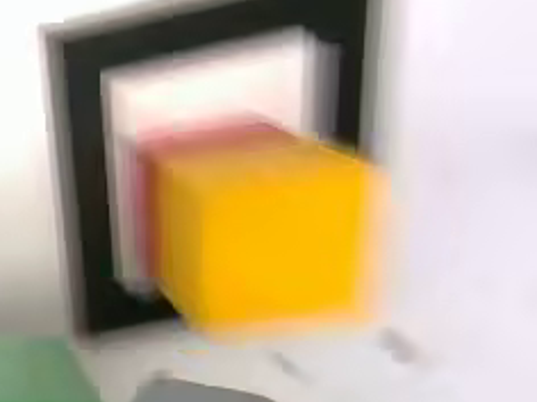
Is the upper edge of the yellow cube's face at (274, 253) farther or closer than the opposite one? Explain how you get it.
Normal (right, down, forward): [0.30, 0.19, -0.93]
Result: Closer

